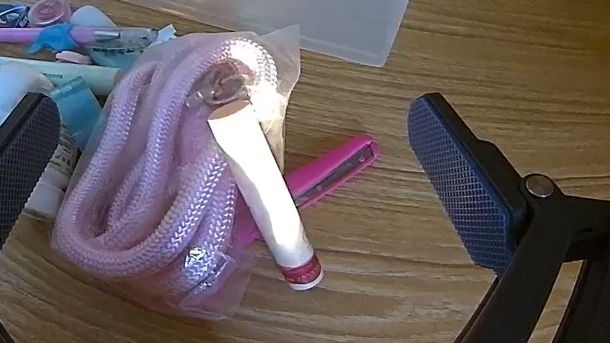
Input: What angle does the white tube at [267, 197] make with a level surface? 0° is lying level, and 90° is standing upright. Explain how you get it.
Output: Ends: upper [228, 104]; lower [308, 289]
Axis, lower to upper (right, down, forward): (-0.33, -0.85, -0.40)
Up: (0.10, -0.44, -0.89)
Result: 44 degrees
